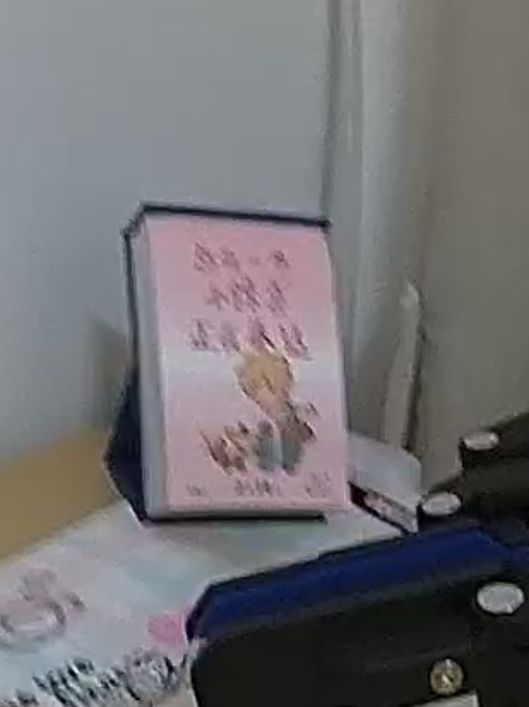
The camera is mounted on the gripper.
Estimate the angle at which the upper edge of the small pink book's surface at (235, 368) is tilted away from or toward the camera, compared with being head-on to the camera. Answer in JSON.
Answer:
{"direction": "away", "degrees": 10}
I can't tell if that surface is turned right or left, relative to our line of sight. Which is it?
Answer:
Right.
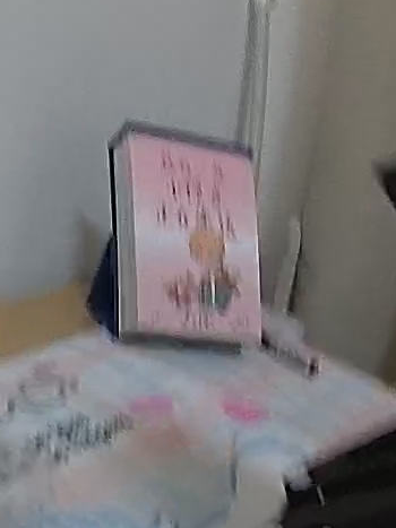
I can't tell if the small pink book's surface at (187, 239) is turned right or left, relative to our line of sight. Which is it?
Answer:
Right.
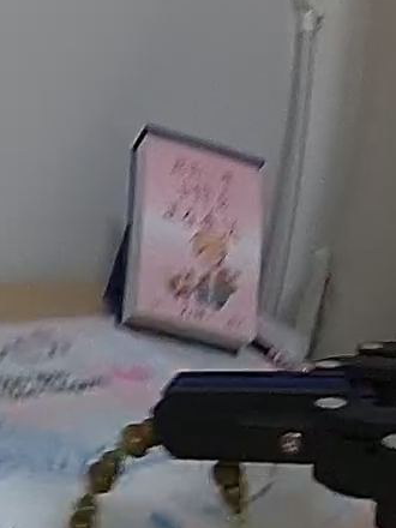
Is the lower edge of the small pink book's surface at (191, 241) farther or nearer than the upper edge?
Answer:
Nearer.
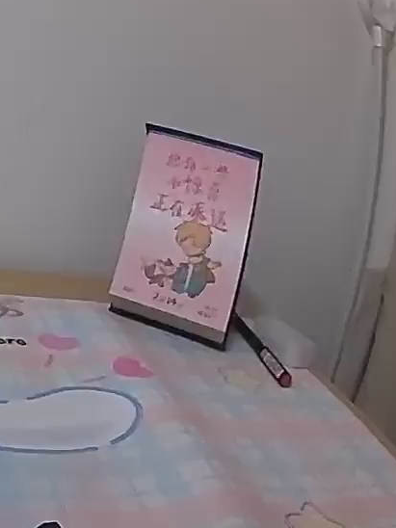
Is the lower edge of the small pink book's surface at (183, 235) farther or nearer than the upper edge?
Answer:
Nearer.
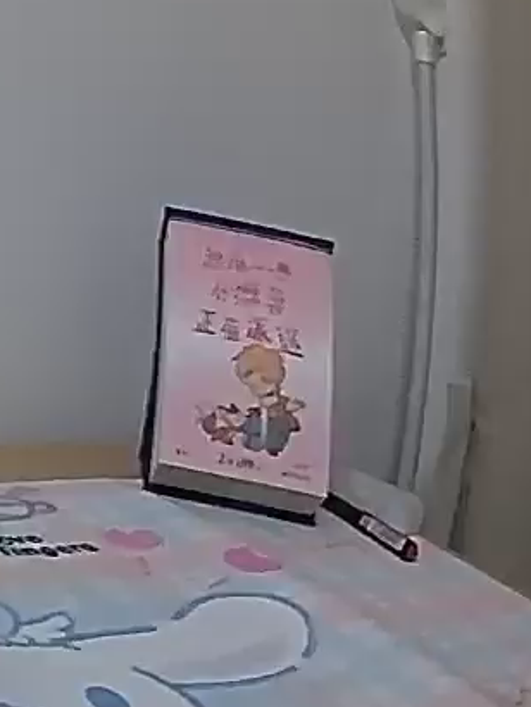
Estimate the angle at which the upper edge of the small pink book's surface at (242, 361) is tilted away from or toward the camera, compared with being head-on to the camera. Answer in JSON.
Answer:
{"direction": "away", "degrees": 19}
